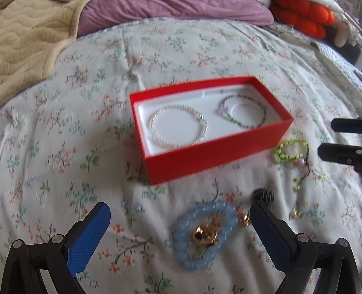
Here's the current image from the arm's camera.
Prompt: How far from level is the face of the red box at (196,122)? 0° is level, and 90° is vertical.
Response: 2°.

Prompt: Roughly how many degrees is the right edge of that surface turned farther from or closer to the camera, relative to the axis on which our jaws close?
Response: 2° farther from the camera.

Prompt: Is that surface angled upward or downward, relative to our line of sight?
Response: Upward.

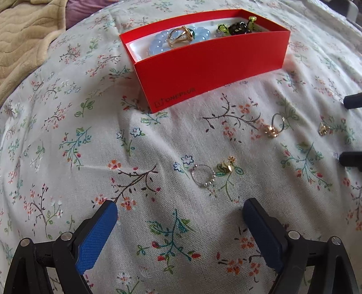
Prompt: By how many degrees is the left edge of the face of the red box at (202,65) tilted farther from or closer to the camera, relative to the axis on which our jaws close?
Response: 23° closer to the camera.

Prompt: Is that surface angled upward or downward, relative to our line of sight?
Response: Downward.

